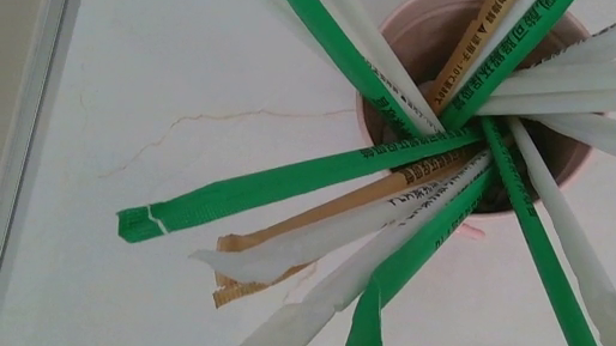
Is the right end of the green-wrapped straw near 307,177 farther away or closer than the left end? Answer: farther away
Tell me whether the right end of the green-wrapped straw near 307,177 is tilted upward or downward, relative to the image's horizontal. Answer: up
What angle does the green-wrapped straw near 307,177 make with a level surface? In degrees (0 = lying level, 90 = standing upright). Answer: 52 degrees
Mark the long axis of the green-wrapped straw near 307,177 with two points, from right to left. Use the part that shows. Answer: 479,130 and 117,229
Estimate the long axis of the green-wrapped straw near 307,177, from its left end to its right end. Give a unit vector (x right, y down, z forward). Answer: (0.71, -0.19, 0.68)
